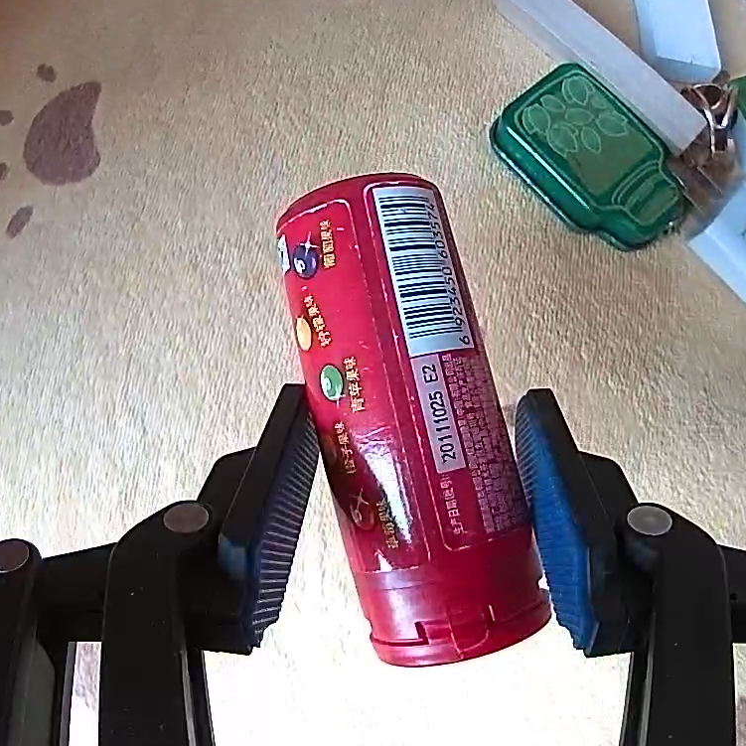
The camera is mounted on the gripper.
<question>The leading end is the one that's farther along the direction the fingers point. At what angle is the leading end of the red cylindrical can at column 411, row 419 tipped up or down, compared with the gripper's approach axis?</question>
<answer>58° up</answer>
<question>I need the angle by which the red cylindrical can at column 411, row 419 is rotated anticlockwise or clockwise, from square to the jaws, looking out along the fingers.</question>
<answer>15° anticlockwise</answer>
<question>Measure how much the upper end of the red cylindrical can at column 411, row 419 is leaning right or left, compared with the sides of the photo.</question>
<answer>13° left</answer>
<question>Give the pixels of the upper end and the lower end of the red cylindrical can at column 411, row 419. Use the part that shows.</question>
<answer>column 357, row 176 and column 469, row 658</answer>
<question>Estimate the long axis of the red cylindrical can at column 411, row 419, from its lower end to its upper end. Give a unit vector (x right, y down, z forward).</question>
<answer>x=-0.21, y=-0.97, z=0.09</answer>
